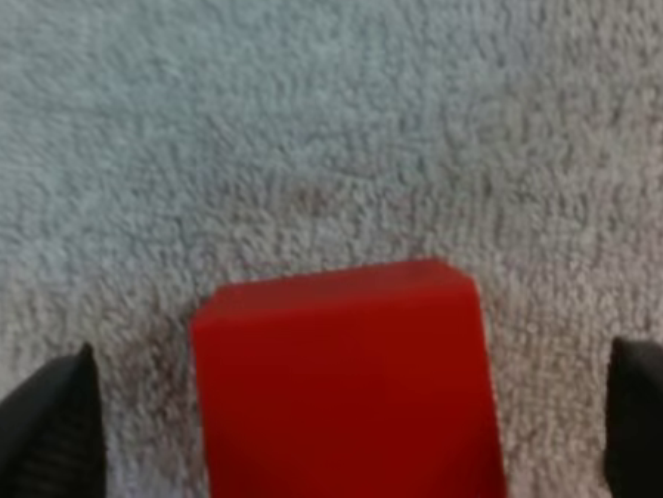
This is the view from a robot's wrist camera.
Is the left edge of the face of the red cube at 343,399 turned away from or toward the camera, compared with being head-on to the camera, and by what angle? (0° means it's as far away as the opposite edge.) Toward the camera by 2 deg
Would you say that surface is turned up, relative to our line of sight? No
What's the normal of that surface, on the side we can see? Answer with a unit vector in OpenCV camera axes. [0.03, 0.08, -1.00]
